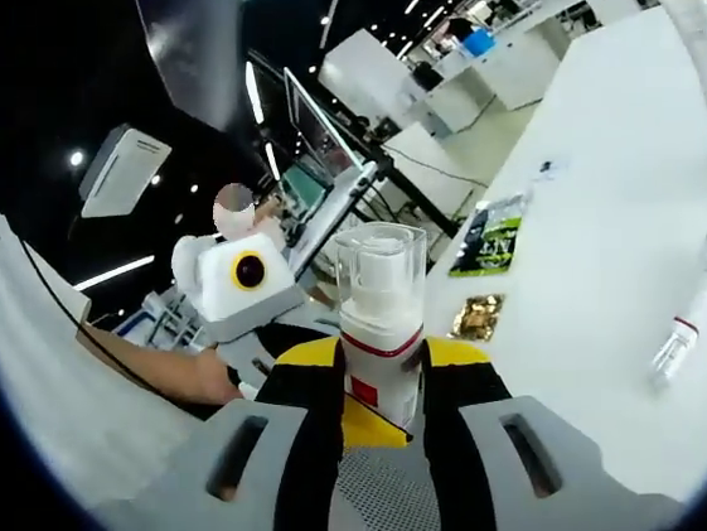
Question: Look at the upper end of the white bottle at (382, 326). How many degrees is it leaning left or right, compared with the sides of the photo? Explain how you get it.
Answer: Ends: upper (380, 222); lower (384, 429)
Result: left by 1 deg

